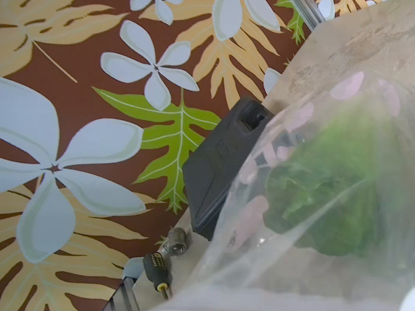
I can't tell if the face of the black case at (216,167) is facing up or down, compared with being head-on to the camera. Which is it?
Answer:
up
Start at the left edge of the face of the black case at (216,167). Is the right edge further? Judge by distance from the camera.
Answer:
no
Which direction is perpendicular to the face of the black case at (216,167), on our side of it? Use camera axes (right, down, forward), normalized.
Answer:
(-0.78, -0.55, -0.30)
